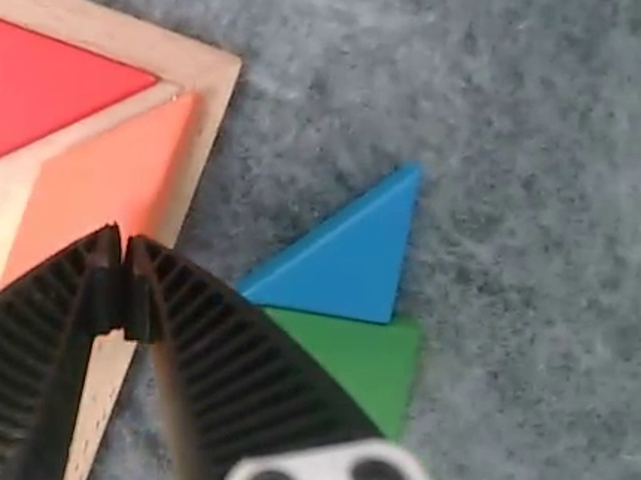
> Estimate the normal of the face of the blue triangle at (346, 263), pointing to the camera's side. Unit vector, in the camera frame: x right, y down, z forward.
x=0.25, y=0.28, z=-0.93
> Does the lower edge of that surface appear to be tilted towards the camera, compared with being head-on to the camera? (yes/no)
No.
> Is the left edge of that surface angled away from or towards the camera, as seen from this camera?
Towards.
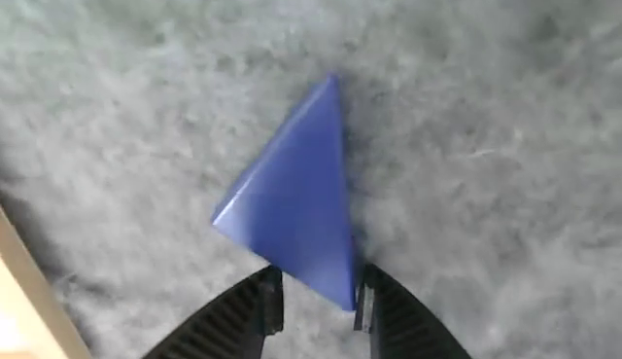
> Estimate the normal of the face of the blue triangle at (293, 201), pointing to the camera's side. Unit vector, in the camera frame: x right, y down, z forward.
x=-0.06, y=0.48, z=-0.88
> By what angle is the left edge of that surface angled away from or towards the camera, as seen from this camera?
6° away.
